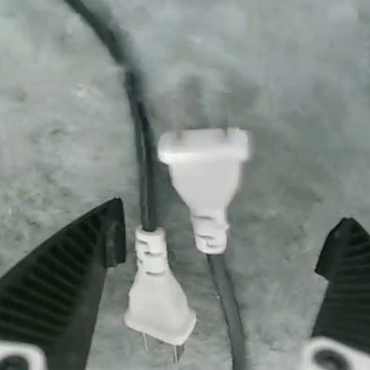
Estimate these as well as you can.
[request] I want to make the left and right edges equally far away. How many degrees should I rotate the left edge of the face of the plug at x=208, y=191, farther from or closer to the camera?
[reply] turn it farther from the camera by 6 deg
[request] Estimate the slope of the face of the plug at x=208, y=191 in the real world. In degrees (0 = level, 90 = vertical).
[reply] 4 deg
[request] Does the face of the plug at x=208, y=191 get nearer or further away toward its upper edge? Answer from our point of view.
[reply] nearer
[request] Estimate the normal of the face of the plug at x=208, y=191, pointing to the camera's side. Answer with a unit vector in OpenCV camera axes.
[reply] x=0.03, y=0.58, z=-0.81
